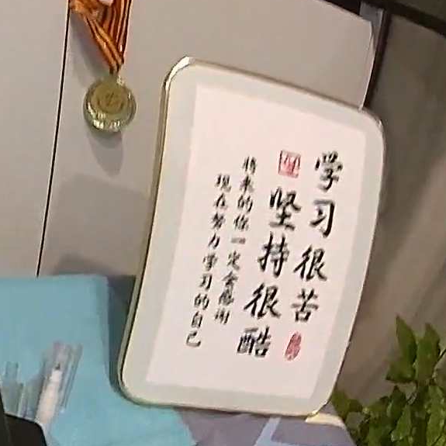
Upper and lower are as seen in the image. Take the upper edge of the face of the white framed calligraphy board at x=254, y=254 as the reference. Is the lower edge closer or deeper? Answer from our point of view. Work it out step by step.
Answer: Normal (right, down, forward): x=0.35, y=0.10, z=-0.93
Result: Deeper
